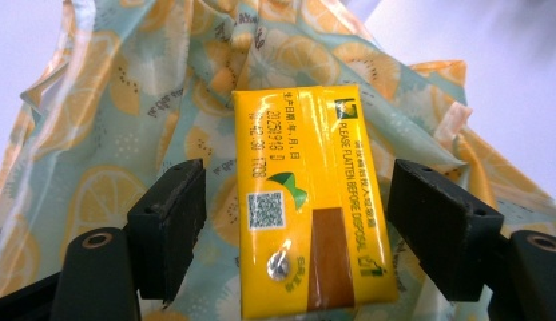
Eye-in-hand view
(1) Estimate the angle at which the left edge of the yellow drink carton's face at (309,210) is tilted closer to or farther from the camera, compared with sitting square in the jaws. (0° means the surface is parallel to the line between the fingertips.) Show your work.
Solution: Normal (right, down, forward): (0.06, -0.27, -0.96)
Line between the fingertips: (1.00, 0.00, 0.02)
Result: closer by 2°
